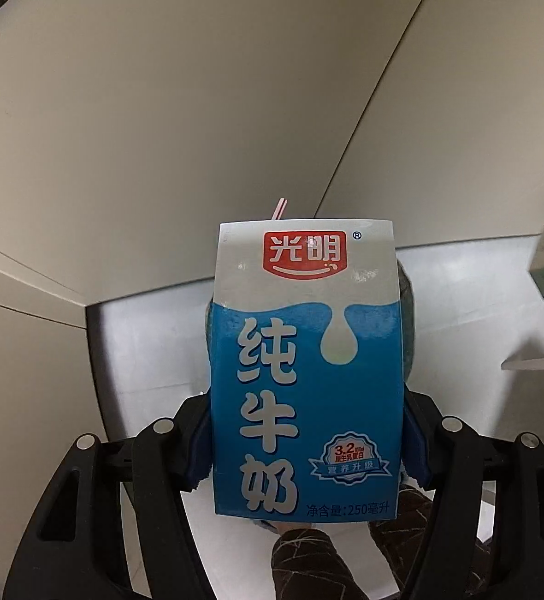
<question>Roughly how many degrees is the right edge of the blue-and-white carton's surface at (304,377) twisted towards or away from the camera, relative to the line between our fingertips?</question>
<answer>Towards by 2 degrees.</answer>
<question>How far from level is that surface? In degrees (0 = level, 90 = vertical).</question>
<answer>14 degrees.</answer>
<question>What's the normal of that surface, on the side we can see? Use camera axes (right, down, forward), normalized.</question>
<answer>(-0.14, -0.25, -0.96)</answer>
